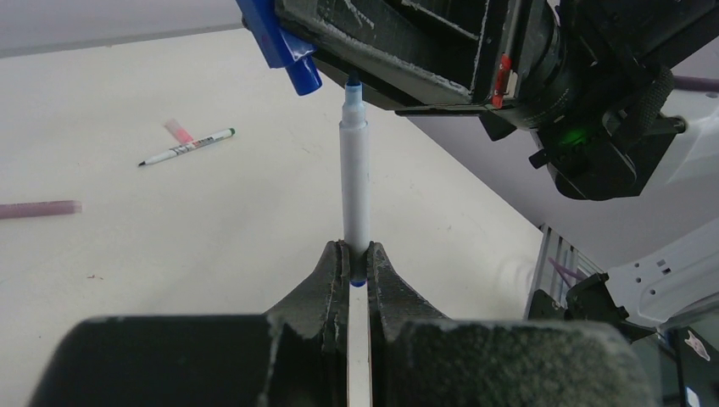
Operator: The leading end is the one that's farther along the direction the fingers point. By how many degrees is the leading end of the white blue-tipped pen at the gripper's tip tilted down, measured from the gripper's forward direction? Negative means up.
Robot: -67
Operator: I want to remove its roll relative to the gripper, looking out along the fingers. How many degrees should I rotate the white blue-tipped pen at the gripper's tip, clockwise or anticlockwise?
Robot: Turn it 1 degree clockwise
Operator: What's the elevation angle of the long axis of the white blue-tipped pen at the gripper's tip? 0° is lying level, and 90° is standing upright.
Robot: 56 degrees
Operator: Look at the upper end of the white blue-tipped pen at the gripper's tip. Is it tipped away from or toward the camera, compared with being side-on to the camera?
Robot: Toward the camera
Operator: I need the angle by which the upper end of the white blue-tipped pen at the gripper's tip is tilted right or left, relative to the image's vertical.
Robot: 1 degree left
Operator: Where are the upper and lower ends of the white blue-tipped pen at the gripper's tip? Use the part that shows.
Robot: <352, 73> and <358, 286>
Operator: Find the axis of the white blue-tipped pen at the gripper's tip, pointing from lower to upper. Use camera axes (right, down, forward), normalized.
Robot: [-0.02, -0.90, -0.44]
